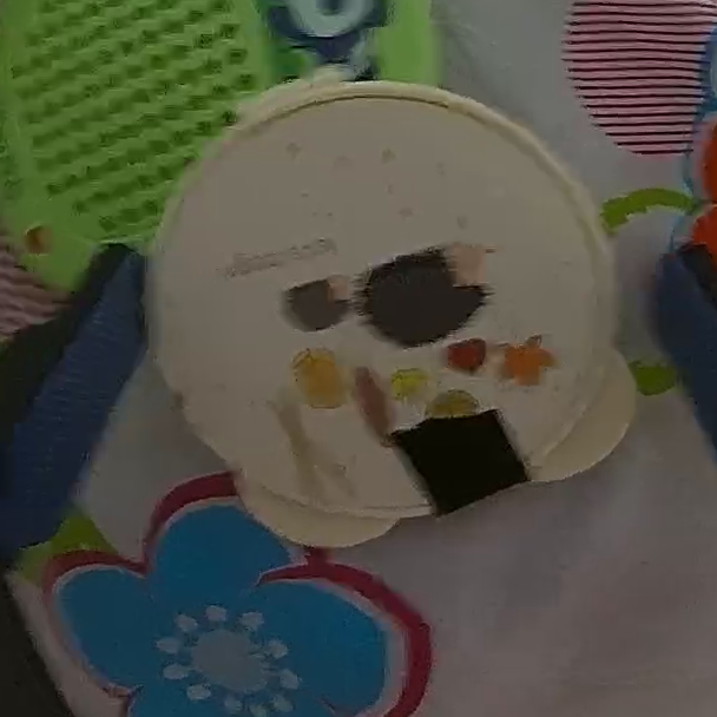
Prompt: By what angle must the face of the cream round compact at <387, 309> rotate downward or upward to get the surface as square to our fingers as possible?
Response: Turn it down by 17°

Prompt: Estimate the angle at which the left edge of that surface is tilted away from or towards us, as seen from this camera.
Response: Away by 1°

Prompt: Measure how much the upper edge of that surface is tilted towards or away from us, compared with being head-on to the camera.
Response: Towards by 17°

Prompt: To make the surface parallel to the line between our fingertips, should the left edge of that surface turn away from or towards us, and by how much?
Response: 0°

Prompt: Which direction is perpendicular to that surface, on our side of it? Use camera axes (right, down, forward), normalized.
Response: [-0.06, 0.35, -0.93]

